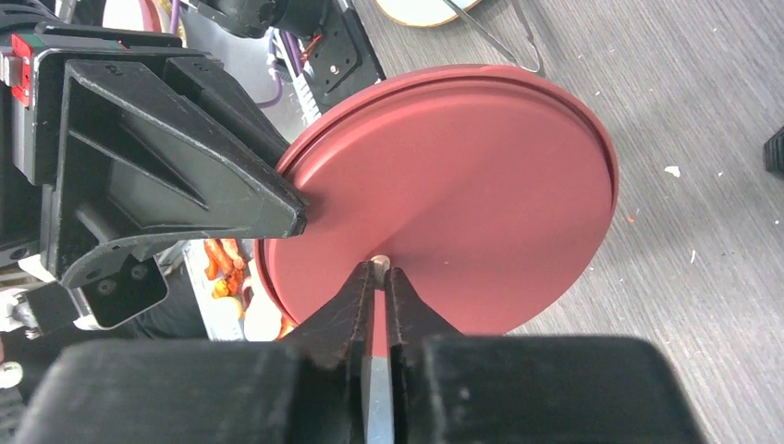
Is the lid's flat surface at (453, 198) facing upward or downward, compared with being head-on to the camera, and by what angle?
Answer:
34° down
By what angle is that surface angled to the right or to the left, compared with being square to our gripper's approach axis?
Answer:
7° right
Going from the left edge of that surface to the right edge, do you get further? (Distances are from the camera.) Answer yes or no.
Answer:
yes
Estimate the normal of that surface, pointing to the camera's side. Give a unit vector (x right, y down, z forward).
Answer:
[0.13, 0.58, -0.80]
